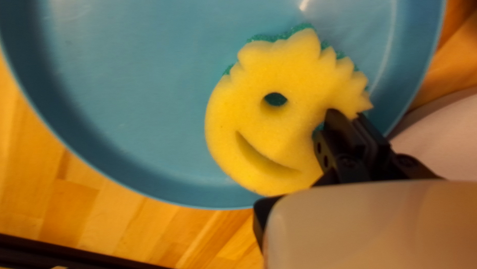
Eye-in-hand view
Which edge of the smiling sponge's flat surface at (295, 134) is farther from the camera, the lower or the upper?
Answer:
The lower edge.
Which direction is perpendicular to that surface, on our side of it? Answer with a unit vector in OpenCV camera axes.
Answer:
[-0.06, 0.45, -0.89]
